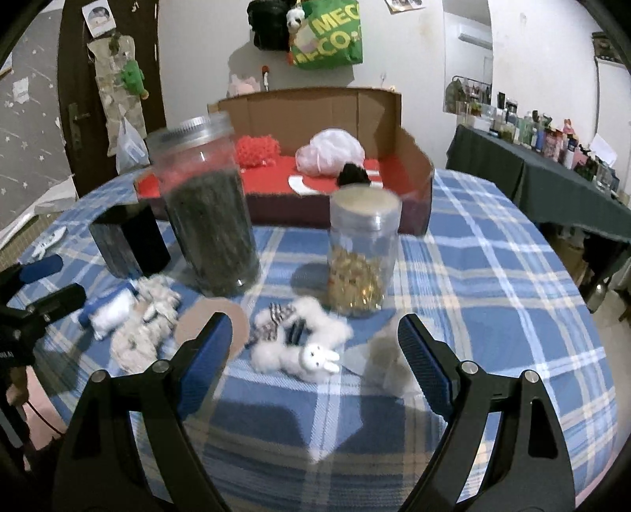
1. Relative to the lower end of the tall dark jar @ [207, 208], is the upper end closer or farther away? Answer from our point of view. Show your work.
Ends: upper [188, 119]; lower [236, 296]
Axis, lower to upper (right, down, forward): [-0.04, -0.79, -0.62]
Result: closer
